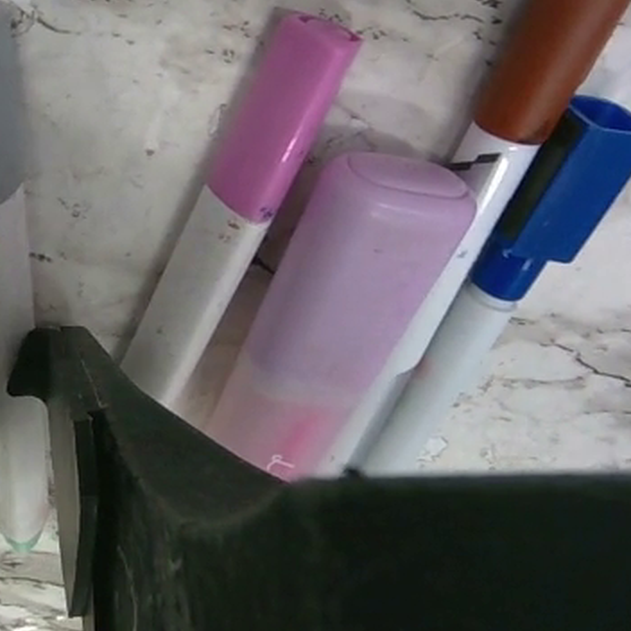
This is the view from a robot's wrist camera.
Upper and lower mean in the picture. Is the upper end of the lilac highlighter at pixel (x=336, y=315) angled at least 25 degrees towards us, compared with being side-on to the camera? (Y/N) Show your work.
Ends: upper (x=406, y=154); lower (x=267, y=472)
Axis, lower to upper (right, down, forward): (0.30, -0.75, -0.59)
Result: Y
